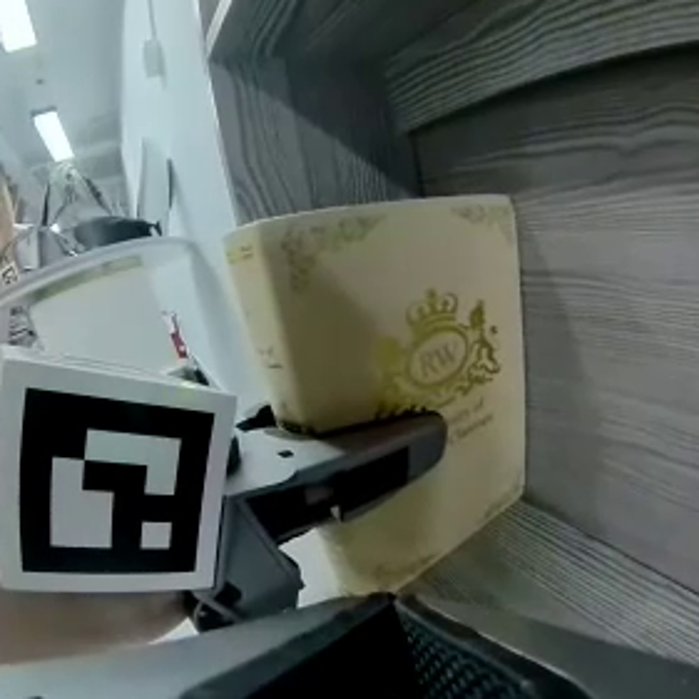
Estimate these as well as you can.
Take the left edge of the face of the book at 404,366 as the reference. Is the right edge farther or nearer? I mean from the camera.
Farther.
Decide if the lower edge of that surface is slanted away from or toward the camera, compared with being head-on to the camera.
Away from the camera.
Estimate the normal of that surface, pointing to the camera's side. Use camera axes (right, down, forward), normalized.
x=0.45, y=0.14, z=-0.88
